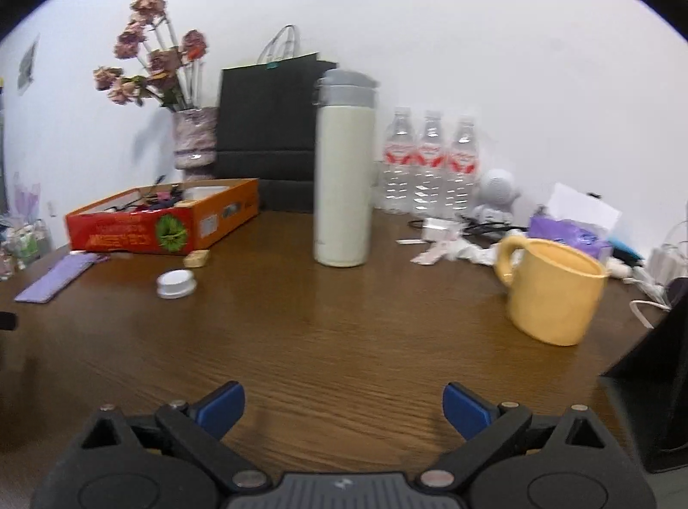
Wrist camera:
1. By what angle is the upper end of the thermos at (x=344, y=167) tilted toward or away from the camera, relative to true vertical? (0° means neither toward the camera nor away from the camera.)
1 degree toward the camera
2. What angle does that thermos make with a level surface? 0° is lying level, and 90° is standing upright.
89 degrees
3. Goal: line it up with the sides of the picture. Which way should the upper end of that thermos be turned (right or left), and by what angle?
turn it 2 degrees left
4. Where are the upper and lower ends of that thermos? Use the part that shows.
(x=347, y=69) and (x=342, y=267)
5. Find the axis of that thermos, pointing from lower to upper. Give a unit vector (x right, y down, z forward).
(0.03, -0.92, -0.38)
